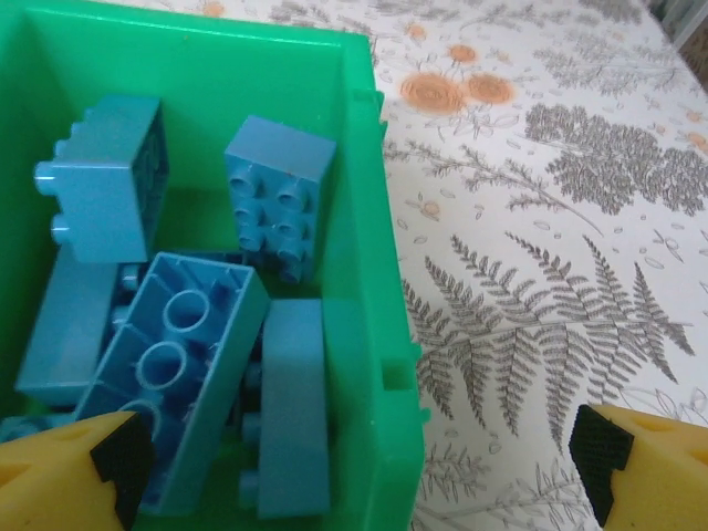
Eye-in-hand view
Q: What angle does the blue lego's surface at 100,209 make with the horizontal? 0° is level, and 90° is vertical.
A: 73°
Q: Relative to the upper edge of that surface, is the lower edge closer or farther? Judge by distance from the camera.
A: Farther
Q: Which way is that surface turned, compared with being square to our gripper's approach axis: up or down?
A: Down
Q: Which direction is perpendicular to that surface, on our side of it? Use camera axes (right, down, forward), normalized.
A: [0.22, 0.65, -0.72]
